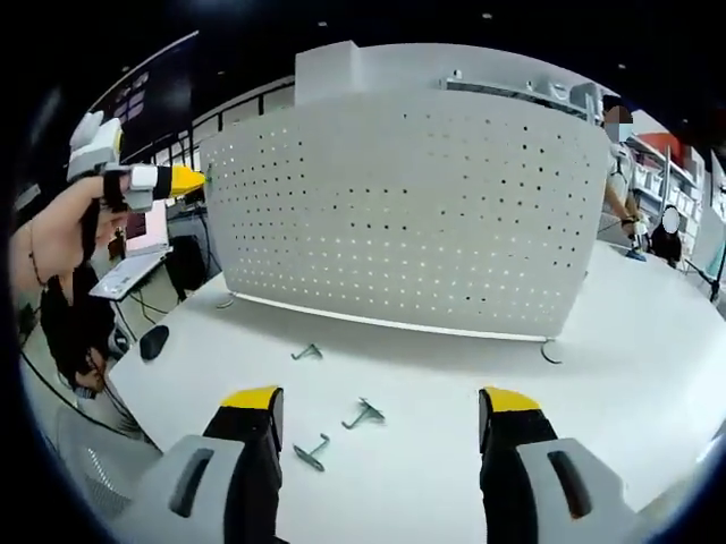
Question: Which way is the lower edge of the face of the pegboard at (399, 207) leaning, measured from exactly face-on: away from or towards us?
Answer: away

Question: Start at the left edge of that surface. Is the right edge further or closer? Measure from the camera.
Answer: closer

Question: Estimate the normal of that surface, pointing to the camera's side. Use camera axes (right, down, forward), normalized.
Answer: x=-0.31, y=0.45, z=-0.83

